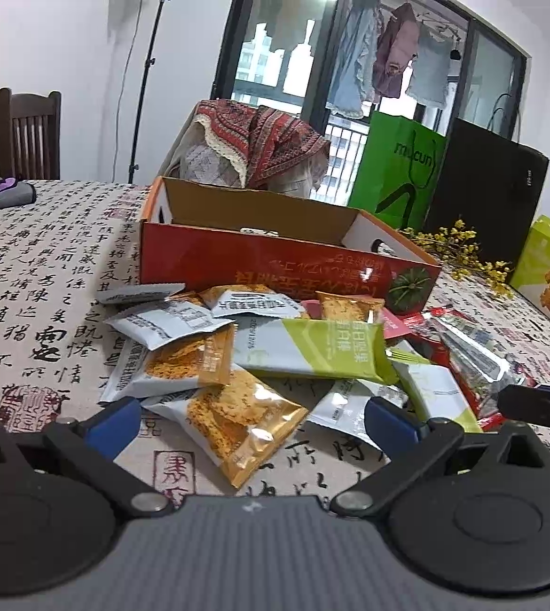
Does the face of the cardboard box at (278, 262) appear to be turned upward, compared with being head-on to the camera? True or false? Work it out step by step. Normal (right, down, forward): (0.22, 0.56, -0.80)
Result: False.
